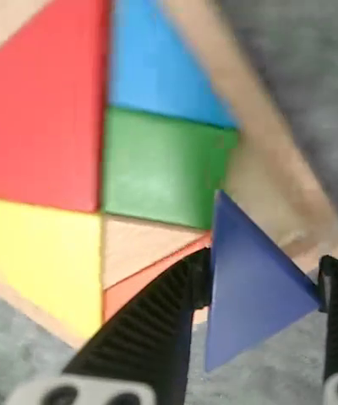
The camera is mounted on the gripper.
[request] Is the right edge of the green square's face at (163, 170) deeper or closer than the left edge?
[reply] closer
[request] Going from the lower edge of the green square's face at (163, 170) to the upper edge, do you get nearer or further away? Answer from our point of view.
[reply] nearer
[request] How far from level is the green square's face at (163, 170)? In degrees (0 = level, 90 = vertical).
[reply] 3 degrees
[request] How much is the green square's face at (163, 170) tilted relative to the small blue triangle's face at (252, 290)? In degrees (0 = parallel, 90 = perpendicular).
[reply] 9 degrees
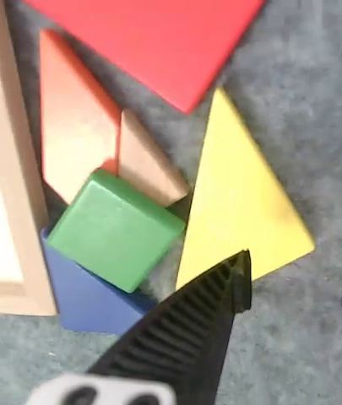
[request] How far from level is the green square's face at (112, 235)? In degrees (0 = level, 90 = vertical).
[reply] 2 degrees
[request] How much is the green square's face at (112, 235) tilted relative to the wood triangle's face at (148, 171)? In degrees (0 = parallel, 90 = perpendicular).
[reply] 1 degree
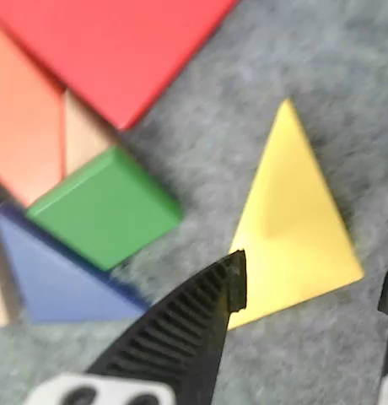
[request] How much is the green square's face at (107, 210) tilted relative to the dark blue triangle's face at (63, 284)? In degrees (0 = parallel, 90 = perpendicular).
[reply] 12 degrees
